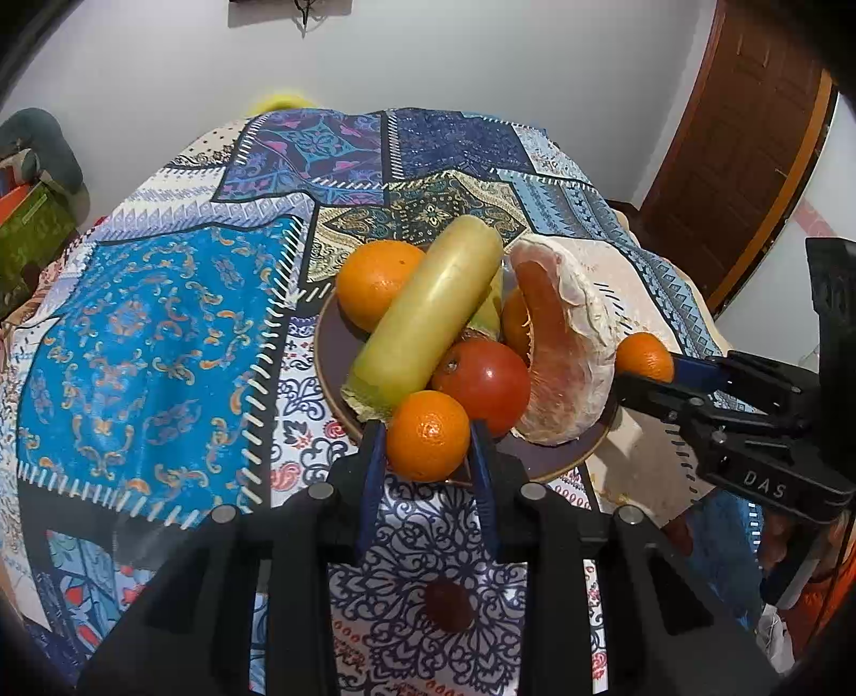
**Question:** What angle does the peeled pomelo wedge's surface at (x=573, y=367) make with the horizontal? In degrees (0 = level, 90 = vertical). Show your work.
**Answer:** Normal (right, down, forward): (-0.68, 0.19, -0.71)
Up: (0.15, -0.60, -0.78)
Result: 70 degrees.

